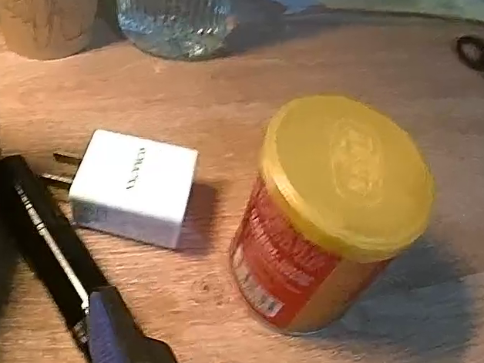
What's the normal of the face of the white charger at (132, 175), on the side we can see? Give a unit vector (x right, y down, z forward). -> (0.21, -0.57, -0.79)
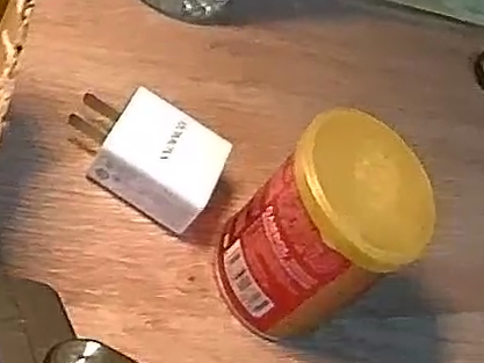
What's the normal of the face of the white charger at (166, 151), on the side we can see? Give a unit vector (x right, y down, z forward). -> (0.49, -0.50, -0.71)
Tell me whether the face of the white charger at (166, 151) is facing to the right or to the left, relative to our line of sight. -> right
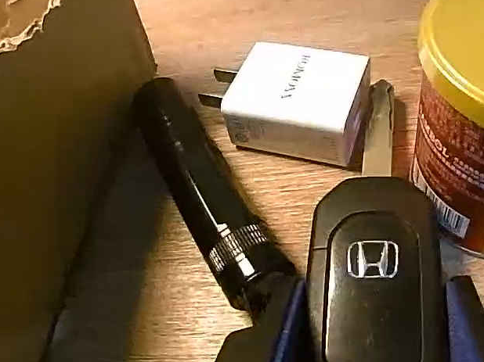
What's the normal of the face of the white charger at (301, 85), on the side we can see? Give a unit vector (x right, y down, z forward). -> (-0.23, -0.52, -0.82)
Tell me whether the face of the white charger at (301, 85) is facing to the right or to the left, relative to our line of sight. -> left
